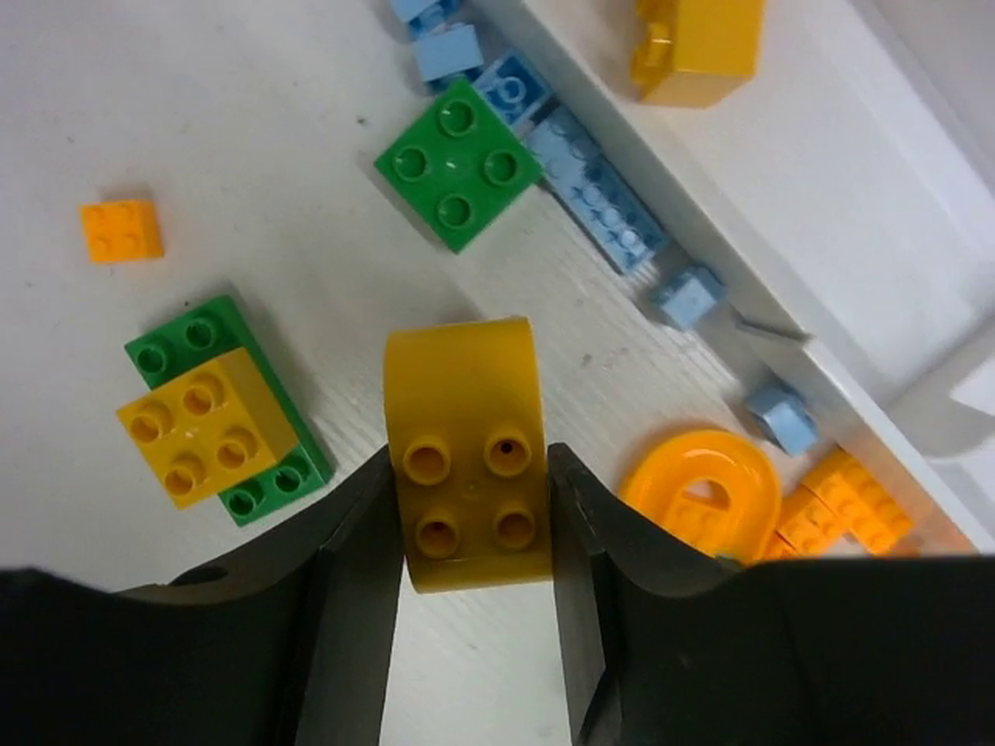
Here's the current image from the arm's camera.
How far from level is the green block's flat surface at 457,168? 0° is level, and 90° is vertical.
1 degree
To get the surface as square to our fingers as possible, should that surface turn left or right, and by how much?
turn it right by 1 degree
